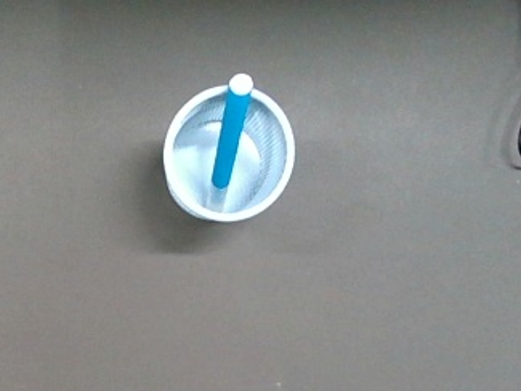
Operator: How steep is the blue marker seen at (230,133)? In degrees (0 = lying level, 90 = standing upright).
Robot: 56 degrees.
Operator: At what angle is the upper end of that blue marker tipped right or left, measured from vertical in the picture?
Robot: 13 degrees right.
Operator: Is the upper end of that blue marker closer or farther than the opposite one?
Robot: Closer.
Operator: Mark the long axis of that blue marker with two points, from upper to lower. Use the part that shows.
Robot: (244,74) and (218,188)
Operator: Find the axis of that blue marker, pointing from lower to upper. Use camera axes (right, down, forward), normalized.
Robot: x=0.19, y=-0.63, z=-0.76
